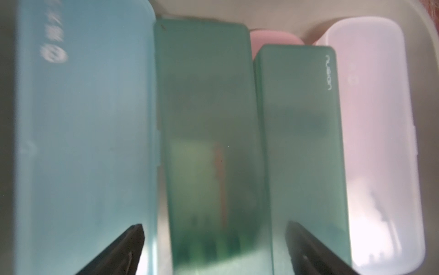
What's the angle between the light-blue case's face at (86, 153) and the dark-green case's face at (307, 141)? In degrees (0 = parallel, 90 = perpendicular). 4°
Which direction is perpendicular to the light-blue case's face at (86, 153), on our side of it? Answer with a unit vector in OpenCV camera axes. (0.27, -0.06, -0.96)
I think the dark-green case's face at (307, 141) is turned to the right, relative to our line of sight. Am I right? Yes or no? Yes
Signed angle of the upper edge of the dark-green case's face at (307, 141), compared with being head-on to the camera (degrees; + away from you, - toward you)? 4
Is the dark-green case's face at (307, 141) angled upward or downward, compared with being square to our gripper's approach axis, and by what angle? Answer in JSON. {"direction": "up", "degrees": 30}
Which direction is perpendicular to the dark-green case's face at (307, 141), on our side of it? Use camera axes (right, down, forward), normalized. (0.21, -0.08, -0.97)
